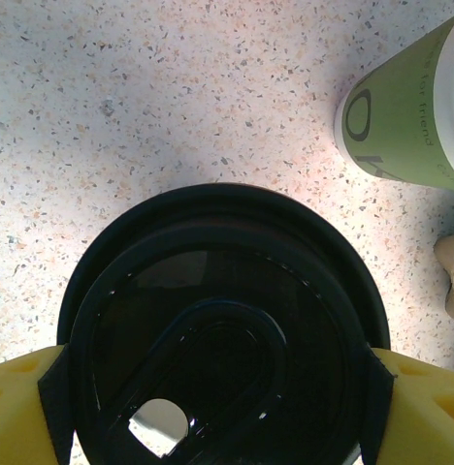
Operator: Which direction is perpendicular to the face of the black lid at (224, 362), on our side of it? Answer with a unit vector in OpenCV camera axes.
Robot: x=-0.01, y=0.09, z=-1.00
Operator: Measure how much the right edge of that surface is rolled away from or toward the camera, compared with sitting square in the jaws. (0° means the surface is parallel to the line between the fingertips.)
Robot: 2° toward
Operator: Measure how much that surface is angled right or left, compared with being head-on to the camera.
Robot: 1° left
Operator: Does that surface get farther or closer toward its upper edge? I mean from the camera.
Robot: closer
